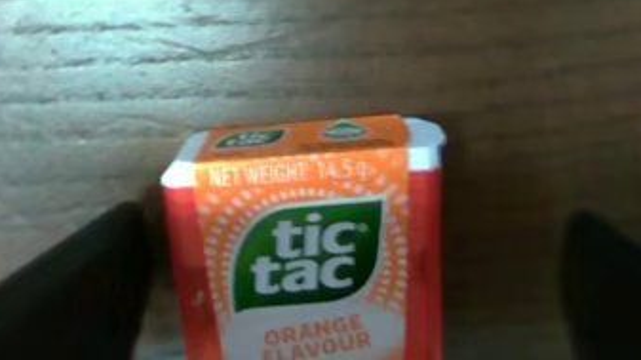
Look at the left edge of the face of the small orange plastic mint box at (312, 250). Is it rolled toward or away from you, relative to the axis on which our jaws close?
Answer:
Toward me.
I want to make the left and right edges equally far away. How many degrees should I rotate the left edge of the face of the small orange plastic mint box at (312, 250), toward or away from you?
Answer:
Turn it 2° away from me.
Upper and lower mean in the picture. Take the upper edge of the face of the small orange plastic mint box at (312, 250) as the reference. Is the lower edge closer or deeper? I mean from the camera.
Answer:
Deeper.
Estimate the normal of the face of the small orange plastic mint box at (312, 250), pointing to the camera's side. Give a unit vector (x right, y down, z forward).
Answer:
(0.04, 0.35, -0.93)
